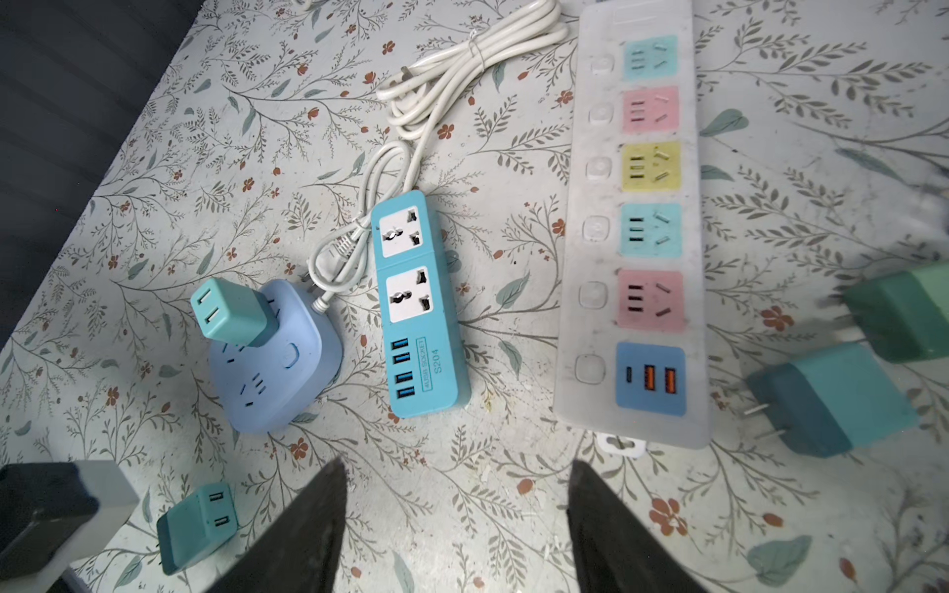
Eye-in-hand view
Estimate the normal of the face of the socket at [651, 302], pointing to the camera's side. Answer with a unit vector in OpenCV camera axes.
x=-0.25, y=-0.27, z=-0.93
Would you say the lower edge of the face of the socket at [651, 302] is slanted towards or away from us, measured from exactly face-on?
Towards us
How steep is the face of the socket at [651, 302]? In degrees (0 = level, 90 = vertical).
0°
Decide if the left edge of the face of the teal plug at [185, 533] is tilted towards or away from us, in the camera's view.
Away from us
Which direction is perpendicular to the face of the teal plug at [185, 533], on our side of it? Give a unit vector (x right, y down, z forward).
x=-0.20, y=-0.29, z=-0.94
